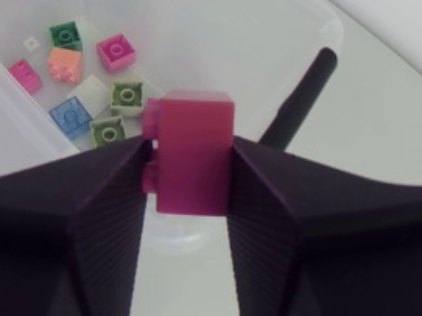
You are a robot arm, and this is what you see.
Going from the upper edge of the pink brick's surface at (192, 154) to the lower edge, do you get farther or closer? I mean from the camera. Farther.
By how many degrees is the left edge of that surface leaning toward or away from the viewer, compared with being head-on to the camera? 0°.
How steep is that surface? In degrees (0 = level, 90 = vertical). 38°.
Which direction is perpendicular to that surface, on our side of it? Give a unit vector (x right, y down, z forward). [0.05, 0.29, -0.96]
